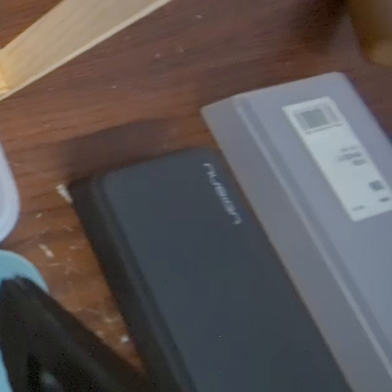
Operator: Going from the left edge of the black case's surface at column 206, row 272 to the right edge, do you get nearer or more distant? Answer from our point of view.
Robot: more distant
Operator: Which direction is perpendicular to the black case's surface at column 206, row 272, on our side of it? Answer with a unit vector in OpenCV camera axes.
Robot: [0.72, -0.14, -0.68]
